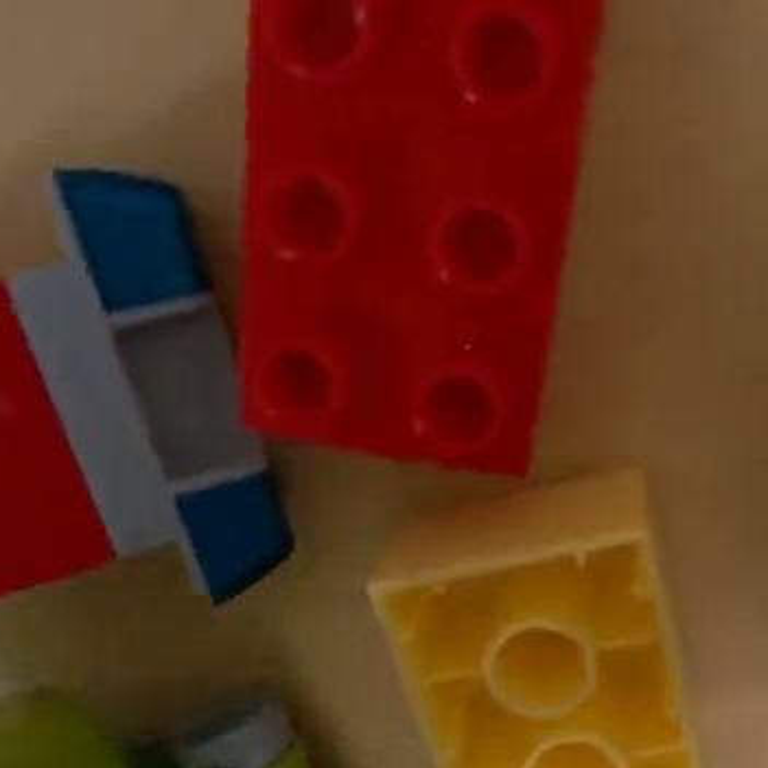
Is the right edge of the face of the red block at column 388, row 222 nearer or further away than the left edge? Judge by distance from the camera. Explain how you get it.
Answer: Normal (right, down, forward): (-0.23, 0.20, -0.95)
Result: Nearer.
